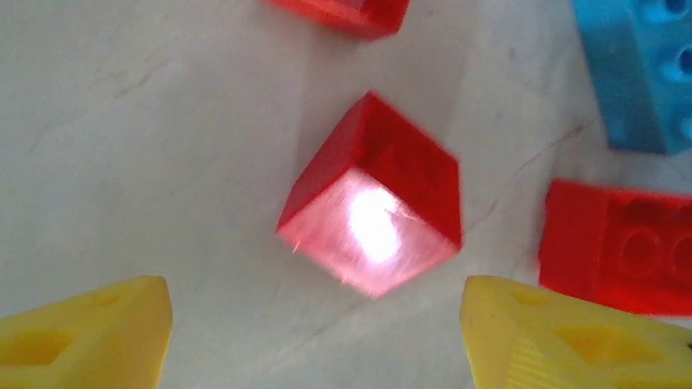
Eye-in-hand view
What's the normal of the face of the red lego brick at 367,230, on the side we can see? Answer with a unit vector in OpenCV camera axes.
(-0.14, 0.65, -0.75)
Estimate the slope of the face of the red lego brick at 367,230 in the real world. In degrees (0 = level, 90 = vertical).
37 deg
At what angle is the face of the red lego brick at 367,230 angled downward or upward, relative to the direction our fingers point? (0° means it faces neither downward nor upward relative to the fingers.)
7 deg downward
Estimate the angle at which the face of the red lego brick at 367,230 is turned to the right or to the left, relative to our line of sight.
9 deg to the left
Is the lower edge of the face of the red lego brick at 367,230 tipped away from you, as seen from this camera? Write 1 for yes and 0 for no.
1
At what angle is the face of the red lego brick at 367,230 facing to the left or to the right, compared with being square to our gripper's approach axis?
12 deg to the left
